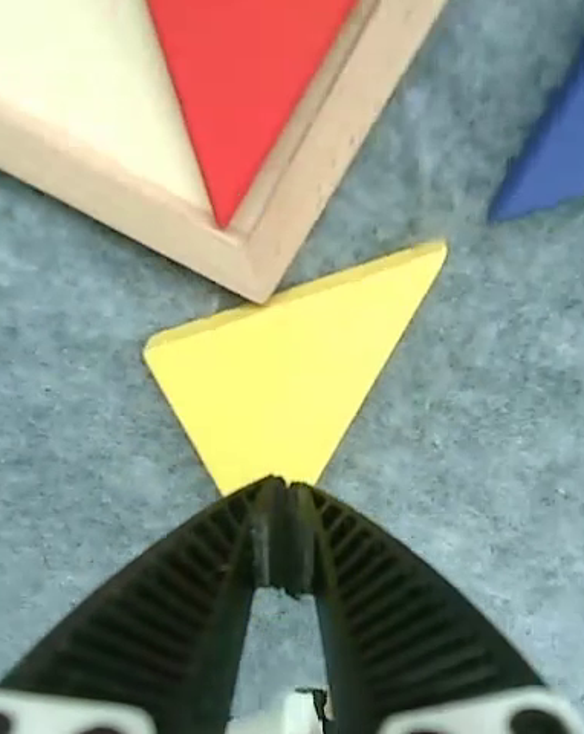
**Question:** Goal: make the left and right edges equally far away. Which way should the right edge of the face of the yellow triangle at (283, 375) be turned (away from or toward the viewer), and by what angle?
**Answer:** Turn it away from the viewer by 5 degrees

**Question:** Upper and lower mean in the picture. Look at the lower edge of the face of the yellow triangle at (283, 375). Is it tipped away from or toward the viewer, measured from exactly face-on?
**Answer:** Away

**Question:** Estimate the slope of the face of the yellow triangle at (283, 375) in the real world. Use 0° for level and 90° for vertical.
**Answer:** 1 degree

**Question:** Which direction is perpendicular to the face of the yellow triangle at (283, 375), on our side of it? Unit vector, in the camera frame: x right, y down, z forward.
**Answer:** x=-0.06, y=0.49, z=-0.87

